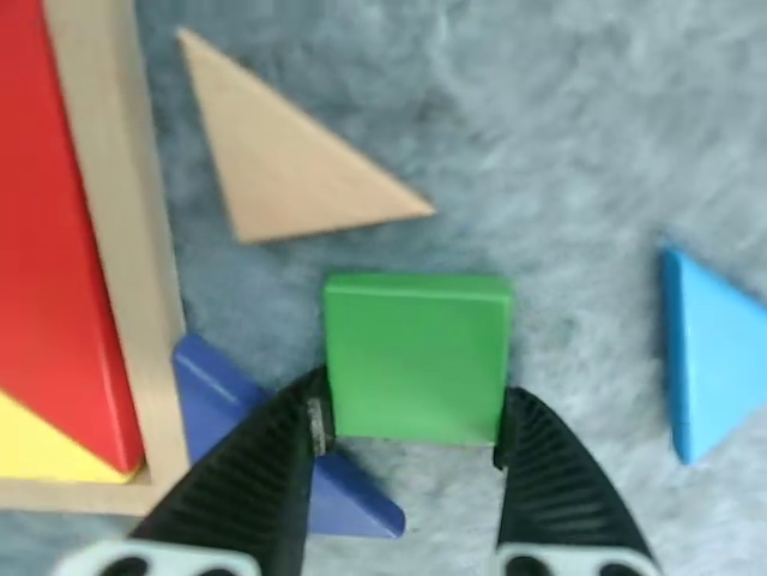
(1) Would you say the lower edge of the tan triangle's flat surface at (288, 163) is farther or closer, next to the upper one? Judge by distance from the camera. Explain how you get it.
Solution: Normal (right, down, forward): (-0.03, 0.38, -0.93)
Result: Farther.
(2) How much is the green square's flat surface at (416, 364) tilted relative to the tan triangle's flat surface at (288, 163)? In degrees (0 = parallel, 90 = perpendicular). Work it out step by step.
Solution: Normal (right, down, forward): (-0.13, 0.44, -0.89)
Other normal: (-0.03, 0.38, -0.93)
Result: 7°.
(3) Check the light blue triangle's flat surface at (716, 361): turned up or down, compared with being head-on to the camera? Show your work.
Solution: Normal (right, down, forward): (-0.06, 0.40, -0.91)
Result: Down.
